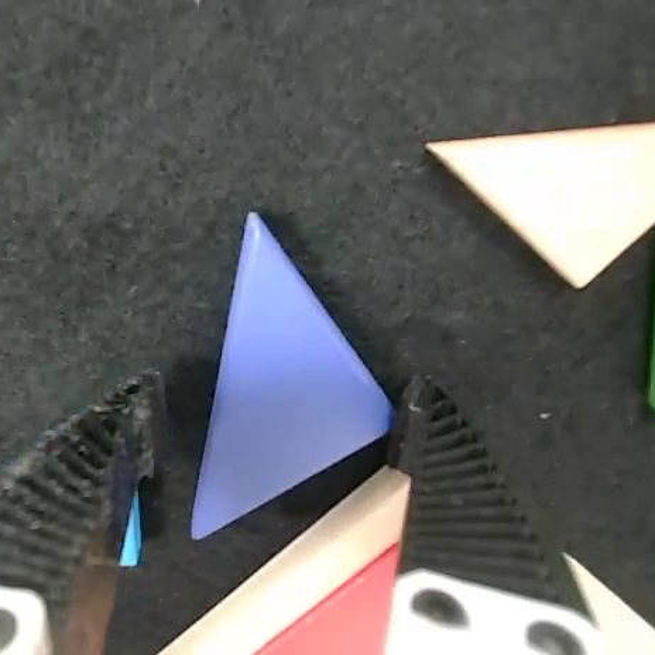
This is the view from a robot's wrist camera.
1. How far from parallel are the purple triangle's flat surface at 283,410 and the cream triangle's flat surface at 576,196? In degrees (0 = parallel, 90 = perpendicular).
4 degrees
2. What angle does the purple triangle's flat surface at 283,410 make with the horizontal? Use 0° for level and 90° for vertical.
2 degrees
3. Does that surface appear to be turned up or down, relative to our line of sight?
down
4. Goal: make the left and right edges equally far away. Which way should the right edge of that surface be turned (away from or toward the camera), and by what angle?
turn it 5 degrees toward the camera
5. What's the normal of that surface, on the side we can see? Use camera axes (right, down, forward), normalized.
x=0.15, y=0.35, z=-0.93
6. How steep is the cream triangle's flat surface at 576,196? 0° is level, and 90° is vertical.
6 degrees
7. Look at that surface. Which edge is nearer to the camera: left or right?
left
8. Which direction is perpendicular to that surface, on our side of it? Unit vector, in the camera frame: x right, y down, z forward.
x=0.11, y=0.29, z=-0.95
